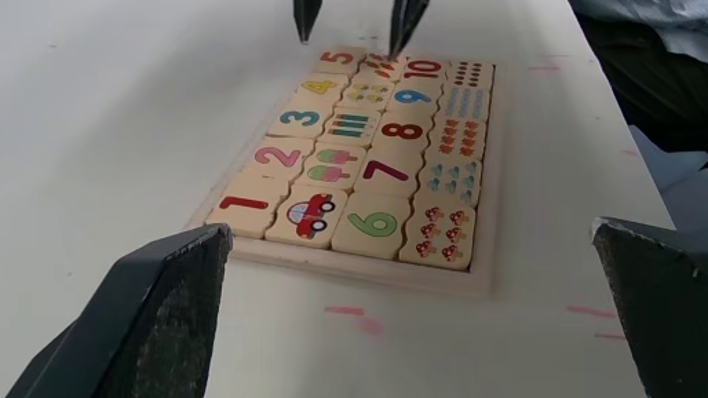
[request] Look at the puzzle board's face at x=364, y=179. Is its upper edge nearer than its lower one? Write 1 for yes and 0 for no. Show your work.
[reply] Normal (right, down, forward): x=-0.04, y=-0.77, z=-0.64
Result: 0
